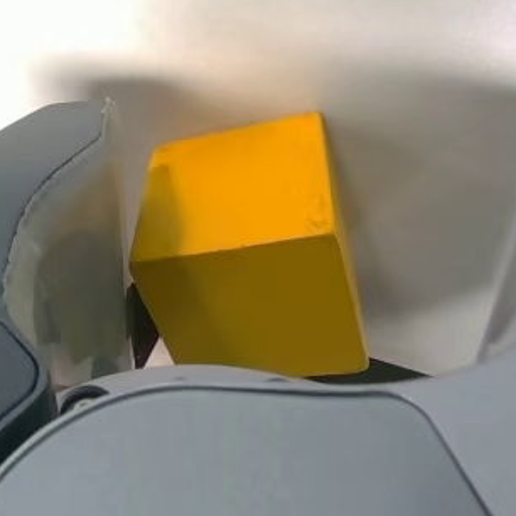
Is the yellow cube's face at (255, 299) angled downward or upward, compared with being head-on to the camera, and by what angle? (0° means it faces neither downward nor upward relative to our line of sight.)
46° down
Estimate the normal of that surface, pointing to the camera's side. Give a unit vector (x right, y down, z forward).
(0.04, 0.67, -0.74)
